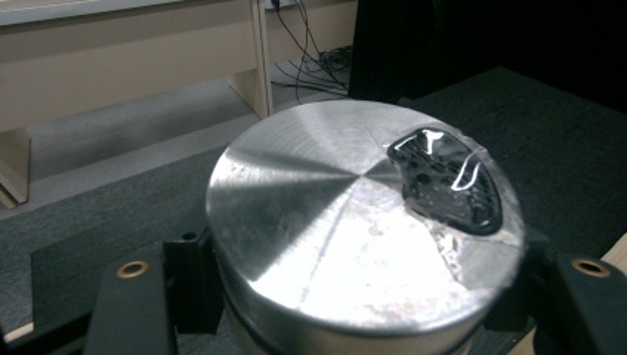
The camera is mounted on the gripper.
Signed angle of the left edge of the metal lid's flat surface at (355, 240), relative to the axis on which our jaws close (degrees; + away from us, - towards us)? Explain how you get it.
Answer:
Normal (right, down, forward): [0.01, -0.66, -0.75]
Line between the fingertips: [1.00, 0.00, 0.00]
Result: -1
